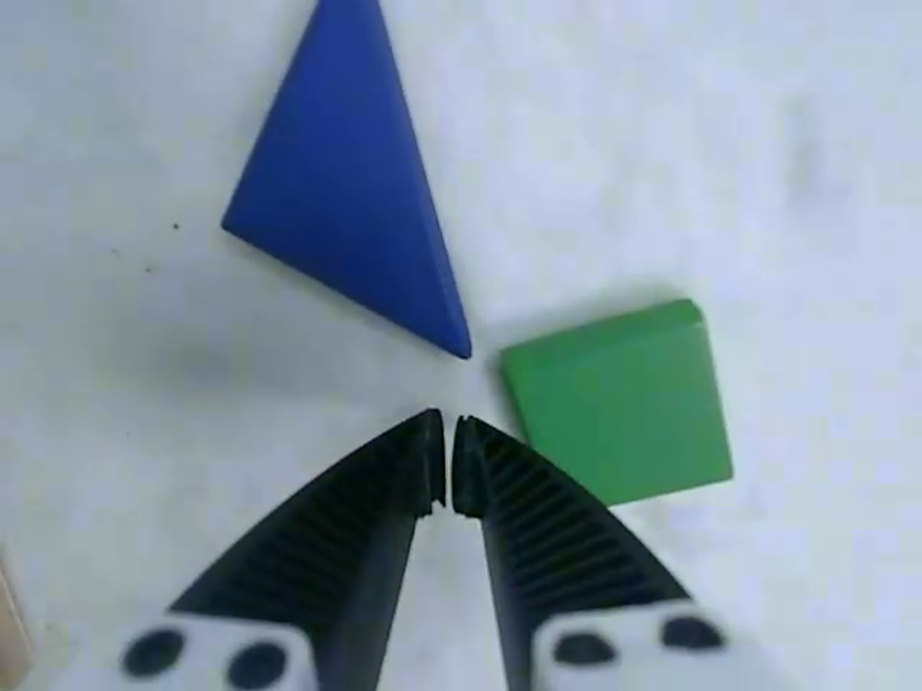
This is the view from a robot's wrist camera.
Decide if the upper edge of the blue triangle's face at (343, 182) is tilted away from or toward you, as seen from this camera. Toward.
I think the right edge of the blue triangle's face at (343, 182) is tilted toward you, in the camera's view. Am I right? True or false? True.
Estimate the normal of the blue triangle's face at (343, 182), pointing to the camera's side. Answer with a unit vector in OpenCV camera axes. [-0.10, 0.39, -0.91]
